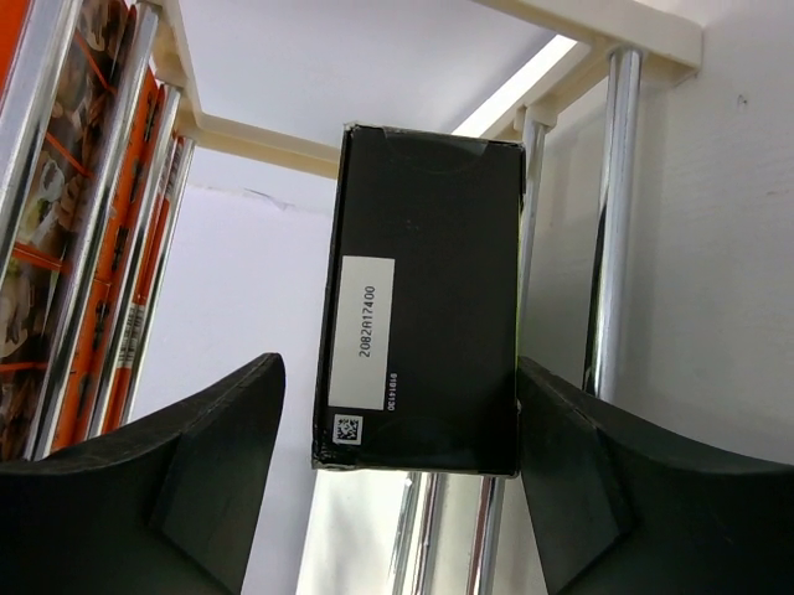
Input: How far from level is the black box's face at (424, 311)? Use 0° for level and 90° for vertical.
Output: 77°
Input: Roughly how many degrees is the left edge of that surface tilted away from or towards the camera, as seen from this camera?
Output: 7° towards
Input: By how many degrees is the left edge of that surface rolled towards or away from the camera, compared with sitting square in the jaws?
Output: 3° towards
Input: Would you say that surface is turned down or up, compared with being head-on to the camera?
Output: up
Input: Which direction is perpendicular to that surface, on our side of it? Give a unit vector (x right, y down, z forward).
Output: [0.06, -0.19, -0.98]
